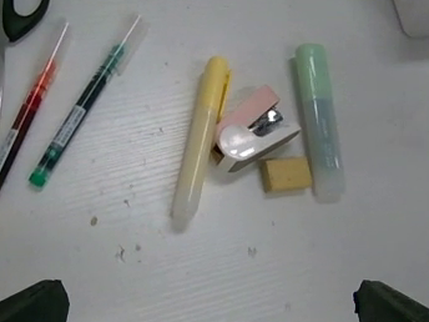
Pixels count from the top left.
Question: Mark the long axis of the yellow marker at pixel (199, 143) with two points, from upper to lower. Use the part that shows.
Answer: (220, 57) and (180, 225)

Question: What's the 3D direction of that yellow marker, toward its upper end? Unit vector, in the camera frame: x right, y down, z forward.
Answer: (0.21, -0.91, 0.37)

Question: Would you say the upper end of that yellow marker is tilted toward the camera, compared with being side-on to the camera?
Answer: no

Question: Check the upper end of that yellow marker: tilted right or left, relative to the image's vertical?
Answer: right

